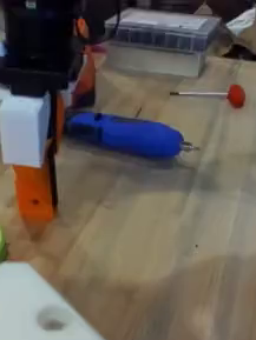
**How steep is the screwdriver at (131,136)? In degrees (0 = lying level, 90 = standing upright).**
0°.

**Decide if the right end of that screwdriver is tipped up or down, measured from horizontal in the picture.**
Down.

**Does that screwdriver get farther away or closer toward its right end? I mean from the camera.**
Closer.

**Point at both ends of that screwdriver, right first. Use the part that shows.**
(197,149) and (65,122)

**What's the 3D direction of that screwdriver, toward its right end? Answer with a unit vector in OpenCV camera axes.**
x=0.93, y=0.22, z=-0.29

